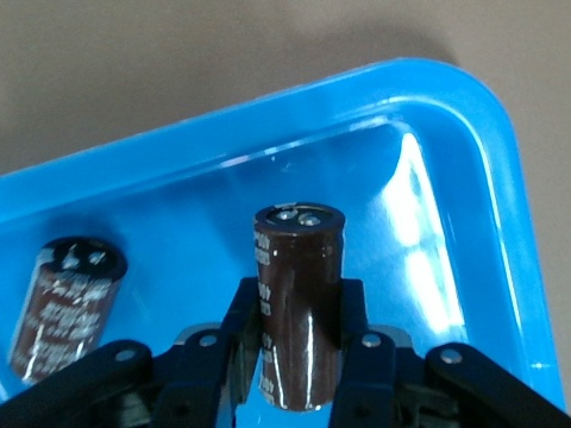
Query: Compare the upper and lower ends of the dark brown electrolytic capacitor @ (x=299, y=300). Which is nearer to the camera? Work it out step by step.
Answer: Ends: lower (x=298, y=410); upper (x=299, y=202)
Axis, upper to lower (right, down, forward): [0.00, 0.96, 0.28]
Result: Upper.
